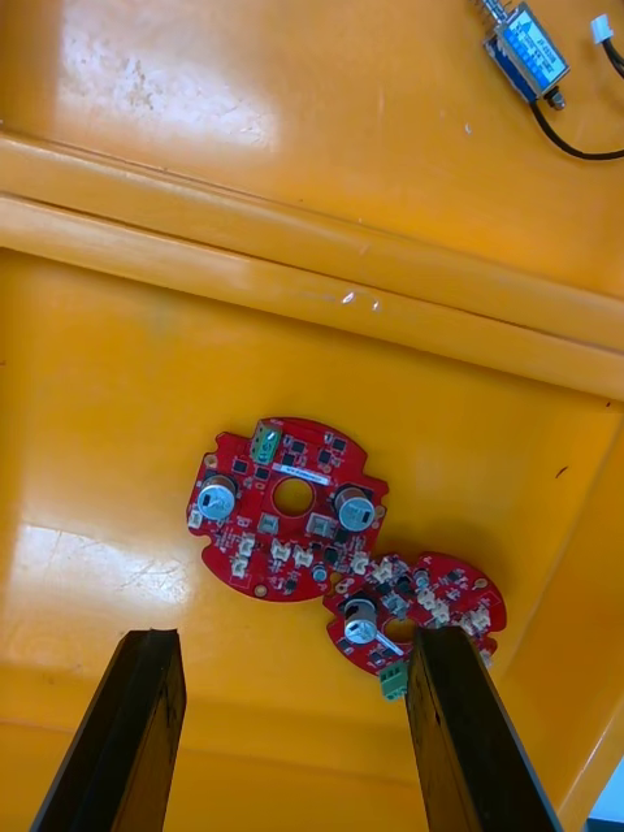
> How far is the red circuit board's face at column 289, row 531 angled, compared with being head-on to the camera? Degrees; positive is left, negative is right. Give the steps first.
Normal (right, down, forward): [0.11, 0.18, -0.98]
Result: -4
